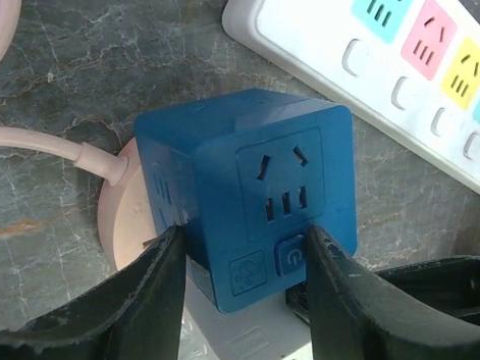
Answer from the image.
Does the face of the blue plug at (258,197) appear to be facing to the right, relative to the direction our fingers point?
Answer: Yep
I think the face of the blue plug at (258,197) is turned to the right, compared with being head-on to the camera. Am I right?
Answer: Yep
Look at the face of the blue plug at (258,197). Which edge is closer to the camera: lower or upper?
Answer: The upper edge
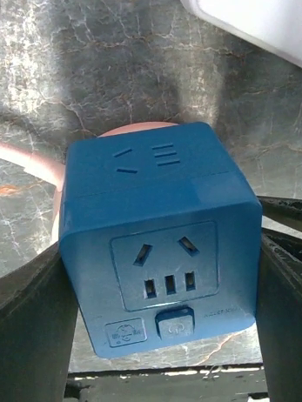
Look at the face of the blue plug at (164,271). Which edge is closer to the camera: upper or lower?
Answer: The upper edge
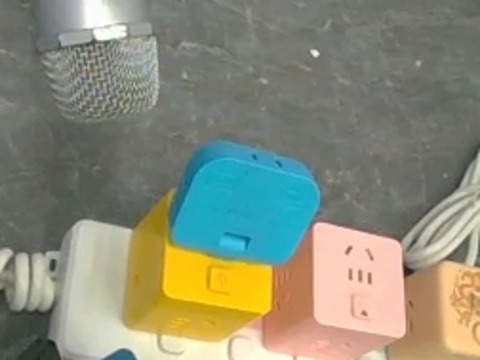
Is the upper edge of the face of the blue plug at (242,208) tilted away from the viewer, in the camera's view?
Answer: Nope
